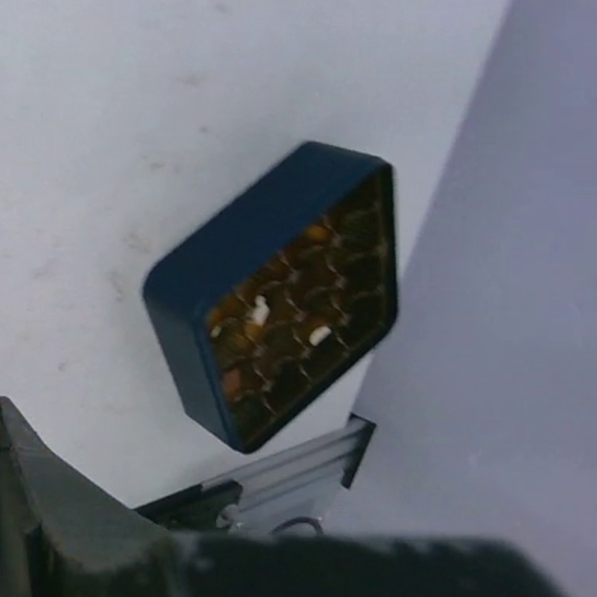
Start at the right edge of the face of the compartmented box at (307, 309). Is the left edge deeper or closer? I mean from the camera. Closer
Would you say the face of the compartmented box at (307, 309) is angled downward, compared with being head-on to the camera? Yes
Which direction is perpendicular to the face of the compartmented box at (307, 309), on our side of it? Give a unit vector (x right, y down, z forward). [0.73, 0.40, -0.55]
